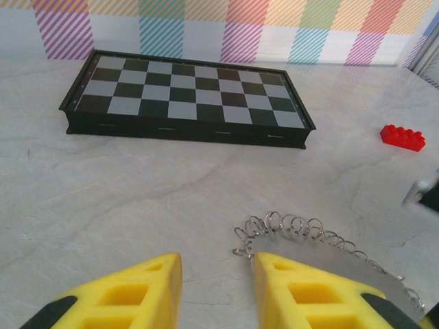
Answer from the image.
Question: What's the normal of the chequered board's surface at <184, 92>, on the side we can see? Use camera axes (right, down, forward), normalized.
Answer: x=0.16, y=-0.69, z=-0.71

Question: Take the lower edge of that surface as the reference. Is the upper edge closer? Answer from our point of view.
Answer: No

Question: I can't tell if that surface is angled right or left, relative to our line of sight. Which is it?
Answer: Right

